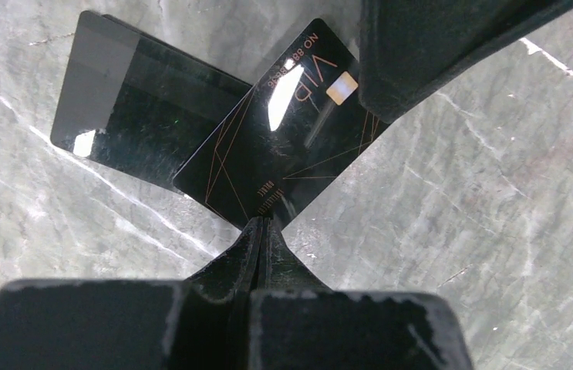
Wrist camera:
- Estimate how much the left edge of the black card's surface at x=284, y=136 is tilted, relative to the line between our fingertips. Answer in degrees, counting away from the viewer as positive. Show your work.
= Normal (right, down, forward): [0.09, 0.38, -0.92]
Line between the fingertips: [1.00, 0.01, 0.02]
Result: -5
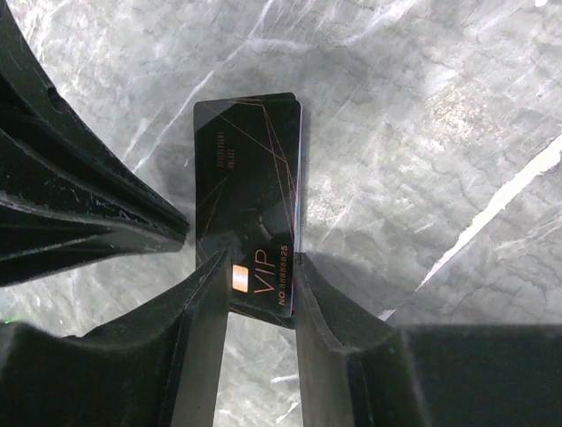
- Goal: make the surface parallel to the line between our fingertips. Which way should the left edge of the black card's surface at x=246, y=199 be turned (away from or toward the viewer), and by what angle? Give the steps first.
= Normal (right, down, forward): [-0.55, 0.13, -0.83]
Line between the fingertips: [1.00, 0.00, 0.01]
Result: Turn it toward the viewer by 34°.
